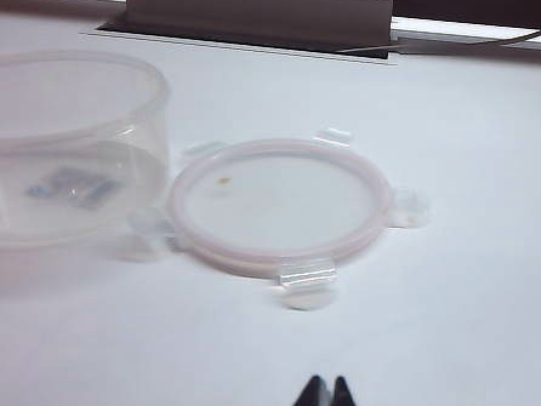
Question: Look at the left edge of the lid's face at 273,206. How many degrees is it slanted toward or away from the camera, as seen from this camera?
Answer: away from the camera by 2°

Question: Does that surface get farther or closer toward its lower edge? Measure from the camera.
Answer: closer

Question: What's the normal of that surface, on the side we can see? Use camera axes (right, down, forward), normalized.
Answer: (-0.02, -0.83, -0.55)

